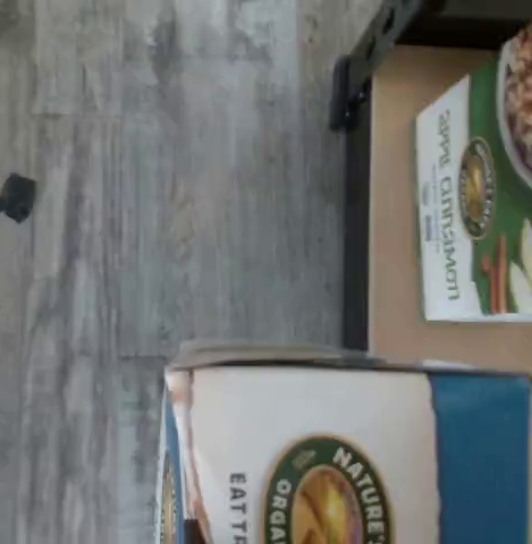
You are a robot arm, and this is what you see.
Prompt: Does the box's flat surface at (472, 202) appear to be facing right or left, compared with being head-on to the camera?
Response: left

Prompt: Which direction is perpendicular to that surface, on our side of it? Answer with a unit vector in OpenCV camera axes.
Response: x=-0.99, y=0.03, z=-0.17

